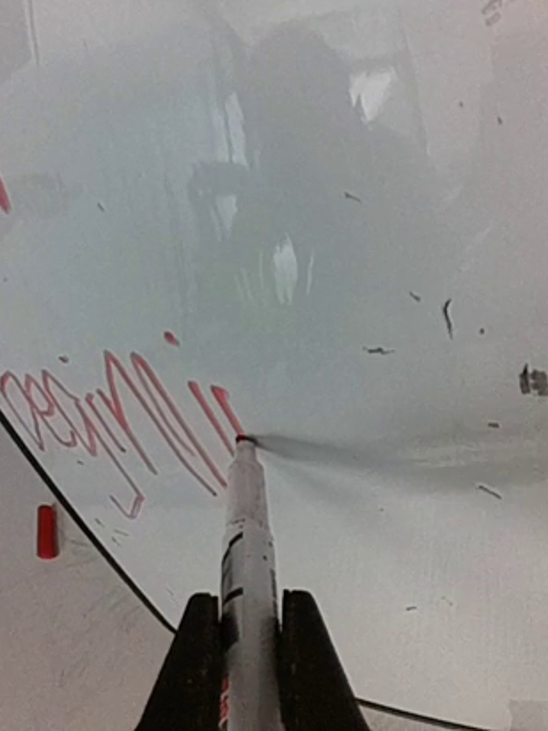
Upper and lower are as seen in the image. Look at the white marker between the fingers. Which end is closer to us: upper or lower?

lower

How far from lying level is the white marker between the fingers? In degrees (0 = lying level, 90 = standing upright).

30°

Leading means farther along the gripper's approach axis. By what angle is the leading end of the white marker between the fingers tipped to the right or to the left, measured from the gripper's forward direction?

1° left

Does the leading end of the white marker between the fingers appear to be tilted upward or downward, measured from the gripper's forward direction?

down

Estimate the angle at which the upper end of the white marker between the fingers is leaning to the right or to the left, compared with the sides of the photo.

1° left

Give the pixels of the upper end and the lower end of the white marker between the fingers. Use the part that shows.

(248, 437) and (251, 730)

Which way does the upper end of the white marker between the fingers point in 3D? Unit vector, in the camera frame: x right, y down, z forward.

[-0.04, -0.34, 0.94]

